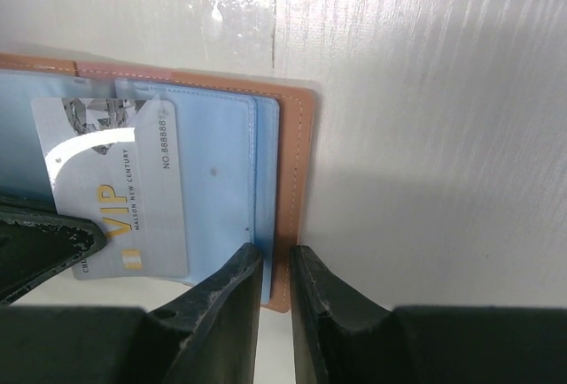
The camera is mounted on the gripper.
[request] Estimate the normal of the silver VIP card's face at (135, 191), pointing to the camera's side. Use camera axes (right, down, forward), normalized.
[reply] [-0.02, 0.42, -0.91]
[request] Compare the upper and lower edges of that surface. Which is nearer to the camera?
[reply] the upper edge
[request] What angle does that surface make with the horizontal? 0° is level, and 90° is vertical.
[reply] 16 deg
